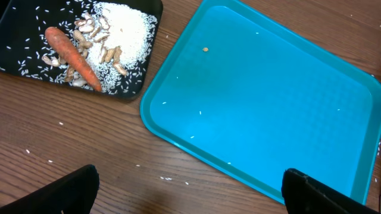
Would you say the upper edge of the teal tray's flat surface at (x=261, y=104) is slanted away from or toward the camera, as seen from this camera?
Away.
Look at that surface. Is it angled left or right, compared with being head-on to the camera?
Right.
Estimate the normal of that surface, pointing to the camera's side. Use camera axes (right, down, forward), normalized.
(0.14, -0.22, -0.97)
